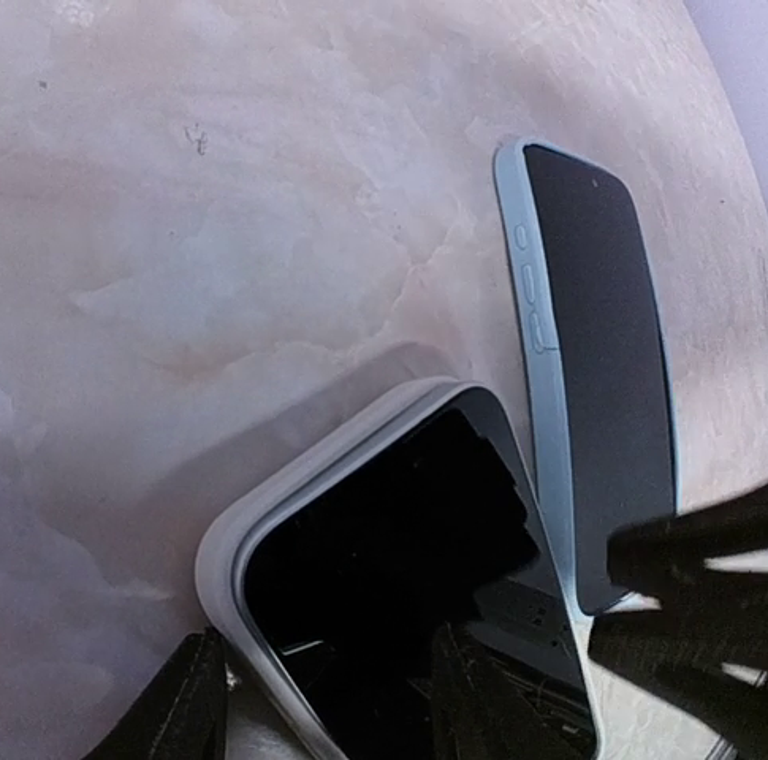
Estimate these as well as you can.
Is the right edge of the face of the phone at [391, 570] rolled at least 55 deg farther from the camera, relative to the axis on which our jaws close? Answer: Nope
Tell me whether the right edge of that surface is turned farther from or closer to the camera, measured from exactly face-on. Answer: Farther
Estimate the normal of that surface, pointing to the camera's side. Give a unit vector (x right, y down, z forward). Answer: (0.59, -0.16, -0.79)
